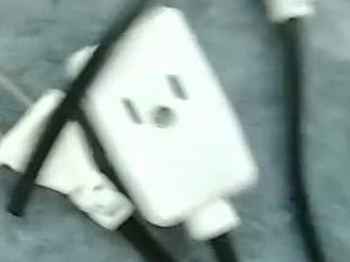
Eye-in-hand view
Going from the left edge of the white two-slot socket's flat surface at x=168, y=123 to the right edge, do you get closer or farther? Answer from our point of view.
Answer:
farther
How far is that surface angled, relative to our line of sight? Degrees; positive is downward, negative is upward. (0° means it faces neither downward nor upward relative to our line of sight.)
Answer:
-7
